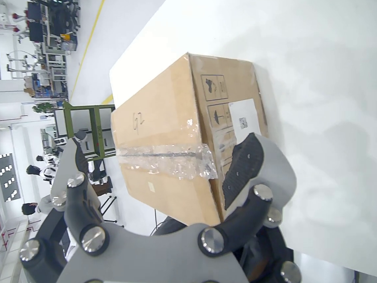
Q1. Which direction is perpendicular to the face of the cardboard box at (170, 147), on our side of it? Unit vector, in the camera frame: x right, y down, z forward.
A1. (-0.68, 0.24, -0.69)

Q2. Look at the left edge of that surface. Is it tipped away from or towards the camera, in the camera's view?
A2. away

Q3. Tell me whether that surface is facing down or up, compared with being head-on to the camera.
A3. down

